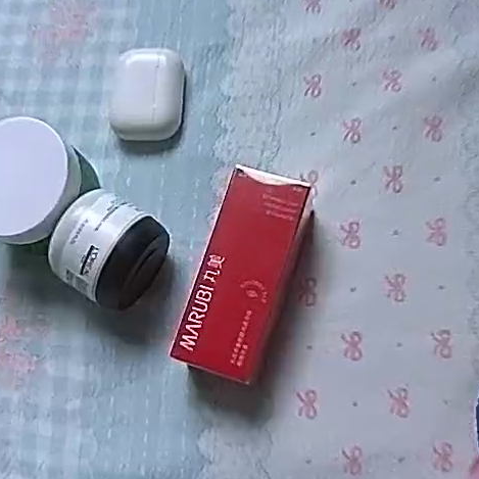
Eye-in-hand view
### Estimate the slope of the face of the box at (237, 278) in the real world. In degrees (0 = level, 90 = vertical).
0°.

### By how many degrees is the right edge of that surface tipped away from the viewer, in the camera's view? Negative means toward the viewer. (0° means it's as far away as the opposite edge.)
-7

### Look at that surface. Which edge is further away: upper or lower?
Upper.

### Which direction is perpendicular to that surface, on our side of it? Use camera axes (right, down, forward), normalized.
x=-0.12, y=-0.24, z=-0.96

